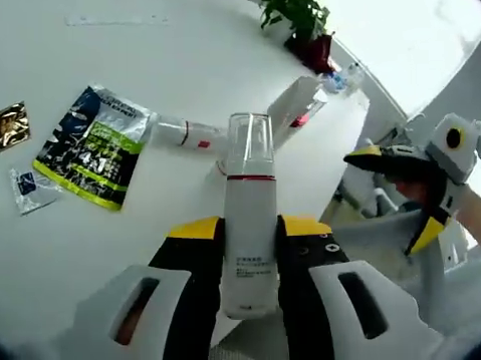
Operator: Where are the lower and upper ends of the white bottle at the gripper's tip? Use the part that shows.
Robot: x=248, y=318 and x=251, y=113
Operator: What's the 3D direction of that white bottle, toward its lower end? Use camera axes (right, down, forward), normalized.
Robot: [-0.02, 0.98, -0.21]
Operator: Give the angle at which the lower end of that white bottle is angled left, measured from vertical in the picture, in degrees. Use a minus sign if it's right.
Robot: 1
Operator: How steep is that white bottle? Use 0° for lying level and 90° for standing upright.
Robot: 17 degrees.
